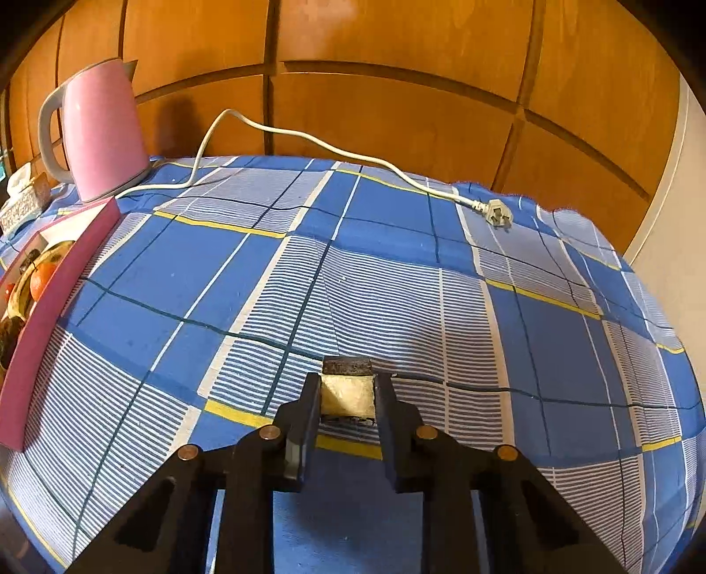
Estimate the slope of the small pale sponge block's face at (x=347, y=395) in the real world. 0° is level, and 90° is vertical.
39 degrees

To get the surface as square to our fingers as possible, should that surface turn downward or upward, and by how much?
turn it downward by 18 degrees

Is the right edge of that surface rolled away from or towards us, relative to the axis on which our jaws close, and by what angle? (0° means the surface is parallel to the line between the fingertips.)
0 degrees

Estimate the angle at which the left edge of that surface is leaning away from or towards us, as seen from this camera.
0 degrees

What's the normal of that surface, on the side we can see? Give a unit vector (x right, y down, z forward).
[0.02, -0.13, -0.99]

